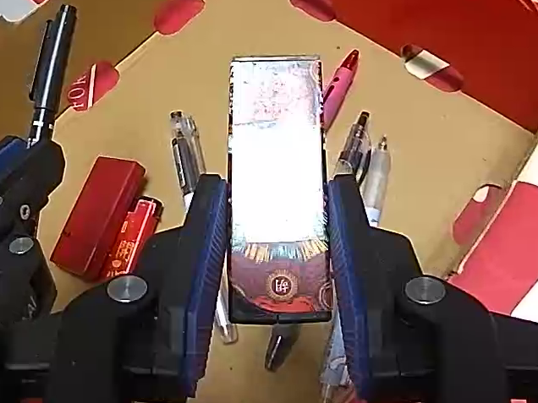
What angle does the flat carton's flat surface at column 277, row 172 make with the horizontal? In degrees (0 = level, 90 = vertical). 13°.
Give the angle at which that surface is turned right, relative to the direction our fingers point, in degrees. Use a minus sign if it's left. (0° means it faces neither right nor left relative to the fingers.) -1
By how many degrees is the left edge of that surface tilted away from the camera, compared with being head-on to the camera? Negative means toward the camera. 1
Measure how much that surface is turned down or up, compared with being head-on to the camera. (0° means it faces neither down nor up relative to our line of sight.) 15° up.
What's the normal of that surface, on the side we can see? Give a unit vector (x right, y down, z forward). [-0.02, -0.20, -0.98]
